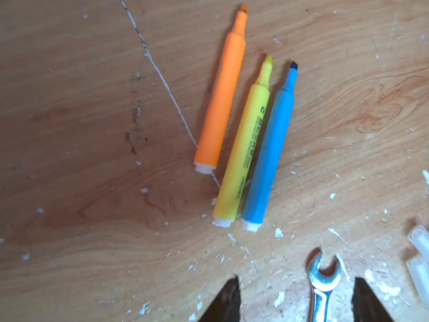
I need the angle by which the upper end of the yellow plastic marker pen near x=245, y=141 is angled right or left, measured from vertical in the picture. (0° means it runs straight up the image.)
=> right by 16°
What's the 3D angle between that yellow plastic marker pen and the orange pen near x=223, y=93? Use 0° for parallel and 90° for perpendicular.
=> 3°
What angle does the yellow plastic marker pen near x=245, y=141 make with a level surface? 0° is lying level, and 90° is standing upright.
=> 1°
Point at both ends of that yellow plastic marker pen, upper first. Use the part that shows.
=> x=269, y=55 and x=221, y=227
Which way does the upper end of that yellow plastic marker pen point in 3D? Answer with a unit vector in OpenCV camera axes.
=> (0.28, -0.96, 0.02)
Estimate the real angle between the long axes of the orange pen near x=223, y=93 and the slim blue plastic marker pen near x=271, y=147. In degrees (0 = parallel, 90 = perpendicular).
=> 4°
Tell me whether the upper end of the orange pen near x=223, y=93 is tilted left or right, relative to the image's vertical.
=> right
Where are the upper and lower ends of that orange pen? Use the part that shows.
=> x=245, y=4 and x=203, y=173
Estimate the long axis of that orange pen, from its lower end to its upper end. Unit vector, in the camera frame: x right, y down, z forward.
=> (0.24, -0.97, 0.04)
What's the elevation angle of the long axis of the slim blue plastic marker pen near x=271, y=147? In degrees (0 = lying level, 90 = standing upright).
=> 2°
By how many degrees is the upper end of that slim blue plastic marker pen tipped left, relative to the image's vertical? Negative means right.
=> -15
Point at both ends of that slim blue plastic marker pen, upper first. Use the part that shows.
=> x=295, y=62 and x=248, y=230
